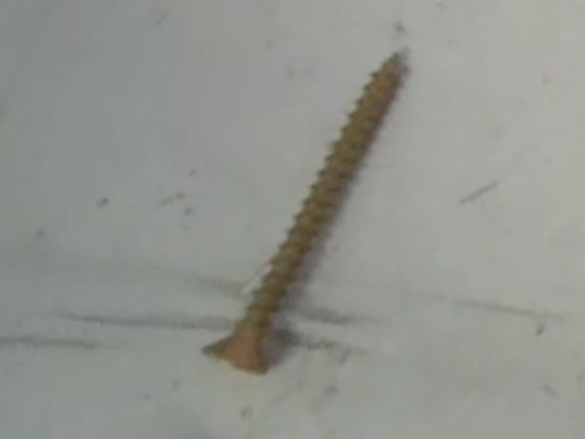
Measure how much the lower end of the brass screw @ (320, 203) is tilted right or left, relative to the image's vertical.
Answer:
Left by 28°
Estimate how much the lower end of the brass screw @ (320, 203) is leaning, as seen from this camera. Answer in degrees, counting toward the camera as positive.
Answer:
3
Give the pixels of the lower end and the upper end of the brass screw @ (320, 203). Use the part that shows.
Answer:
(232, 366) and (401, 53)
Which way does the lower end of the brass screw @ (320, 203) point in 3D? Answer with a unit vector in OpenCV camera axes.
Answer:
[-0.44, 0.90, -0.04]
